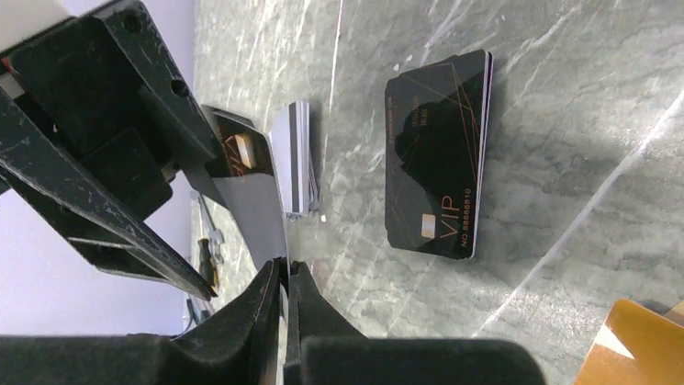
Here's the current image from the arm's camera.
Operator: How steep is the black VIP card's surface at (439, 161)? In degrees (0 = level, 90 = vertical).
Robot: 1 degree
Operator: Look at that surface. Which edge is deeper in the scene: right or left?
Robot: the left edge
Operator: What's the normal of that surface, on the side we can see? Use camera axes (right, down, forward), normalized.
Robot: x=-0.86, y=0.01, z=-0.51
